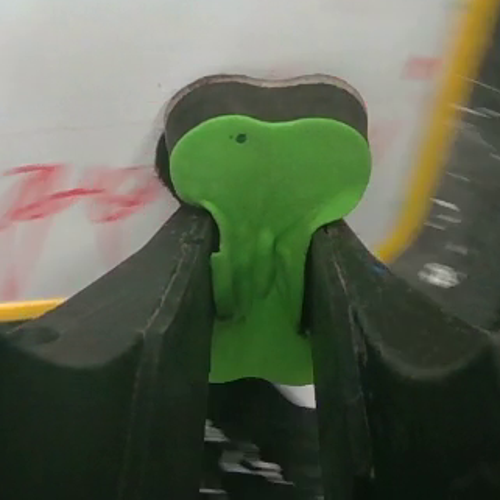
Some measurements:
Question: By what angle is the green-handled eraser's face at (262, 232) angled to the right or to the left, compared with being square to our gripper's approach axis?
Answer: 2 degrees to the right

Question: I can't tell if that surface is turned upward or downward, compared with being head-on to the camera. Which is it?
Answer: downward

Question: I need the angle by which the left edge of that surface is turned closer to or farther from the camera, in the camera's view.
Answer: 1 degree closer to the camera

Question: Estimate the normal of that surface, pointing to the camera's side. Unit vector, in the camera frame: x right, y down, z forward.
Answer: [0.00, 0.54, -0.84]

